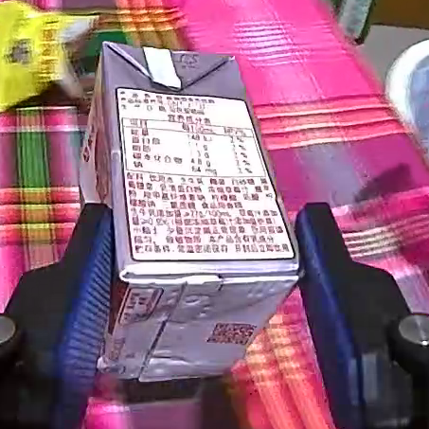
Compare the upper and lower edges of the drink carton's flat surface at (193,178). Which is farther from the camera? Upper.
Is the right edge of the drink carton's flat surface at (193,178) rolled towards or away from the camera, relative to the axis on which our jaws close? Away.
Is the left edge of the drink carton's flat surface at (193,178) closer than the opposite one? Yes.
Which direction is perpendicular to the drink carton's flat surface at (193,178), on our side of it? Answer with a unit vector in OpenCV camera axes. [0.25, -0.59, -0.77]
